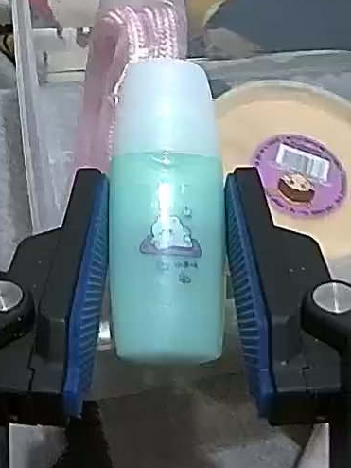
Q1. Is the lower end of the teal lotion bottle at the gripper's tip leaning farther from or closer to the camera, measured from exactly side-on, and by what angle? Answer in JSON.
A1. {"direction": "closer", "degrees": 23}

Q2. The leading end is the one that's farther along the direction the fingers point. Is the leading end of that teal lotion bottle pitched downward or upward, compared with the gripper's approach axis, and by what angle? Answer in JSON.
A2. {"direction": "up", "degrees": 36}

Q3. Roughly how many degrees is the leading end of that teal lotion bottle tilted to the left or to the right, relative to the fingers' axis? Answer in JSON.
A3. {"direction": "left", "degrees": 1}

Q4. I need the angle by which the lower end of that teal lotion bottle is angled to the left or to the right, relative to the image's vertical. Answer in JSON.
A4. {"direction": "right", "degrees": 1}

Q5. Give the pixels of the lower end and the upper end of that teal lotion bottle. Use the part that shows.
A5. (x=167, y=364) and (x=163, y=58)

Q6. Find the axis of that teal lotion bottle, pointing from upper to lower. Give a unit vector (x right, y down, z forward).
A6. [0.02, 0.94, -0.33]

